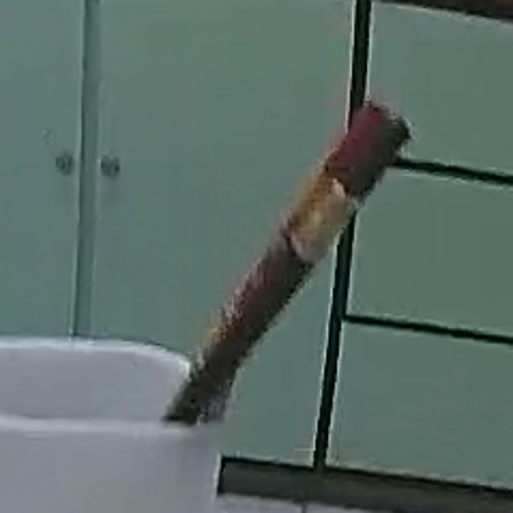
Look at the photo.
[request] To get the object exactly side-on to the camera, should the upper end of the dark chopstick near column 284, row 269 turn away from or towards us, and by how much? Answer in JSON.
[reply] {"turn": "away", "degrees": 27}
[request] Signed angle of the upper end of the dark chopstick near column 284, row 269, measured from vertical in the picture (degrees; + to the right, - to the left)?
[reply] 35
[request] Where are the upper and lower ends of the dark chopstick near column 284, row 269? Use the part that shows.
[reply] column 392, row 111 and column 173, row 427
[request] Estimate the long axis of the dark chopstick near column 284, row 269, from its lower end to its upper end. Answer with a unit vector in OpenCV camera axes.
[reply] [0.50, -0.74, -0.45]
